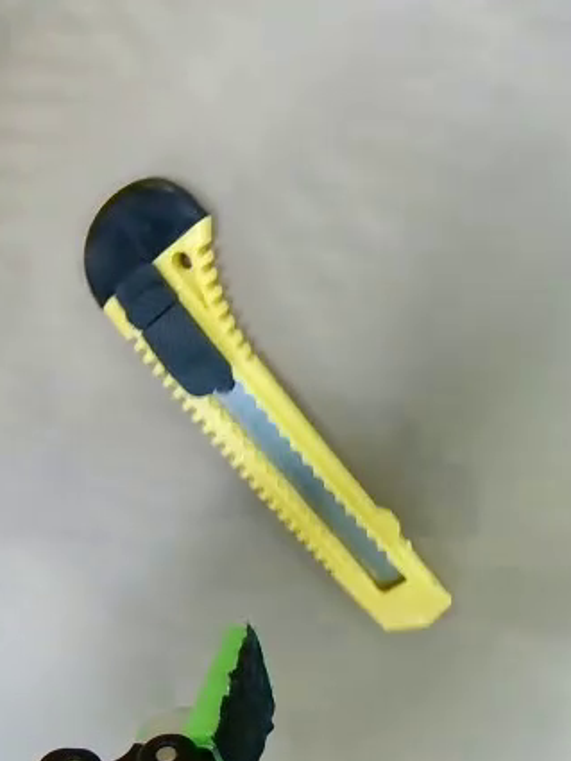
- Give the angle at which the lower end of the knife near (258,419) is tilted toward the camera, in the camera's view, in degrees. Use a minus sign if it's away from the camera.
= -14
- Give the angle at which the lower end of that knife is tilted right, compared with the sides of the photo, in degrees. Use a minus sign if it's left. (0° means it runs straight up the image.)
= 37
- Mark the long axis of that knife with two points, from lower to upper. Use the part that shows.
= (424,629) and (103,201)
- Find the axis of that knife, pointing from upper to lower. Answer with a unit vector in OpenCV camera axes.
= (0.58, 0.80, 0.18)
